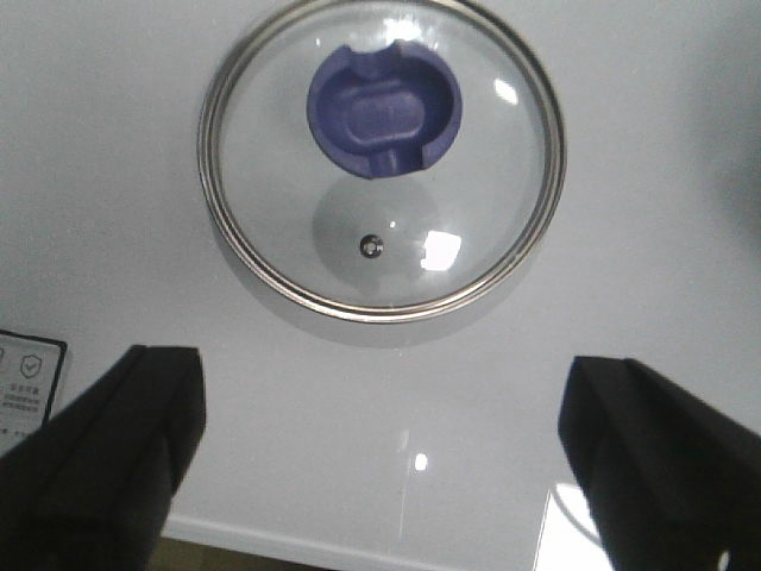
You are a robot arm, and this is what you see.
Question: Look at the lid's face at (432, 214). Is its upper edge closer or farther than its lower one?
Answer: farther

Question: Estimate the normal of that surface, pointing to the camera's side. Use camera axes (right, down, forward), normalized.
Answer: (-0.02, -0.07, -1.00)

